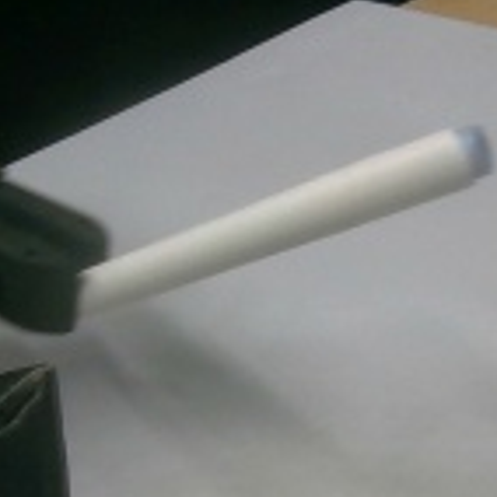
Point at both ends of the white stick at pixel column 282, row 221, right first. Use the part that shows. column 488, row 146 and column 75, row 297
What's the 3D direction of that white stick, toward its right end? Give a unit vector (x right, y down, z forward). (0.77, -0.28, -0.58)
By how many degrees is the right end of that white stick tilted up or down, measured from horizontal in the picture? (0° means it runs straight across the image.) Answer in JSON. {"direction": "up", "degrees": 20}
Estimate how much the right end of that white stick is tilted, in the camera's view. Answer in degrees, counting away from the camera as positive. -35
